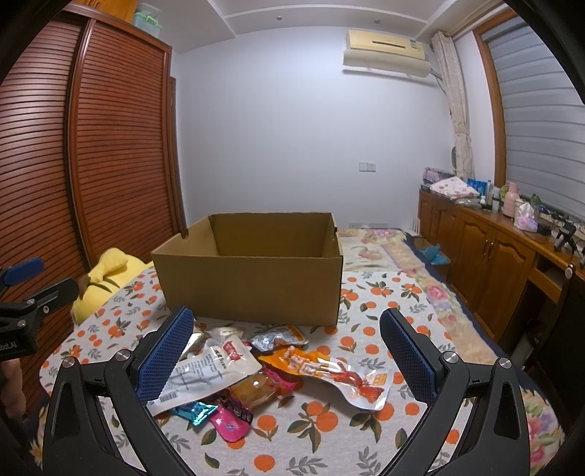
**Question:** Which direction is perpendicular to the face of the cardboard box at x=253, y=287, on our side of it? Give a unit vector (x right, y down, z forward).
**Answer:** (-0.10, 0.39, -0.91)

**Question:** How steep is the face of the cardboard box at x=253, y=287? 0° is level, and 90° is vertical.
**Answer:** 88°

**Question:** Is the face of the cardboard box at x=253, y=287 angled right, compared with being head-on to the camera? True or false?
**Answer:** false

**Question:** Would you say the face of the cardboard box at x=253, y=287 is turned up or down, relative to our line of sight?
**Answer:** down

